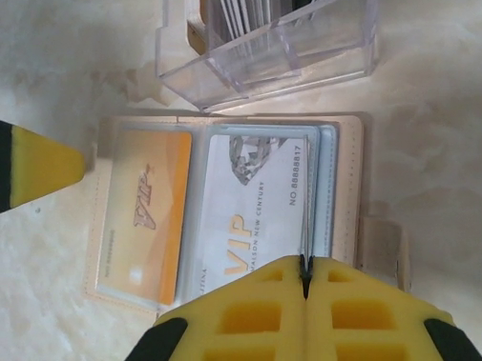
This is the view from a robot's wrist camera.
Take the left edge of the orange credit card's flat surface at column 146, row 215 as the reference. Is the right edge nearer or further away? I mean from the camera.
nearer
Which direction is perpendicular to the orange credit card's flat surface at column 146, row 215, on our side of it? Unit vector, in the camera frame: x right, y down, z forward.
x=-0.62, y=-0.09, z=-0.78
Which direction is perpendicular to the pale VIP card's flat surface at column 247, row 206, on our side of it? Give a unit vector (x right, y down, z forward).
x=-0.57, y=-0.18, z=-0.81
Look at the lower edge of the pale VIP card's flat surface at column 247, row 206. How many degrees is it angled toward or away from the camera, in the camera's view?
toward the camera by 8°
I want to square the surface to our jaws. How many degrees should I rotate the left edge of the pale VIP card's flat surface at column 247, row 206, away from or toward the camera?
turn it toward the camera by 25°
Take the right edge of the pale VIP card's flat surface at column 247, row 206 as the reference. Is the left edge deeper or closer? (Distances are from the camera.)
deeper
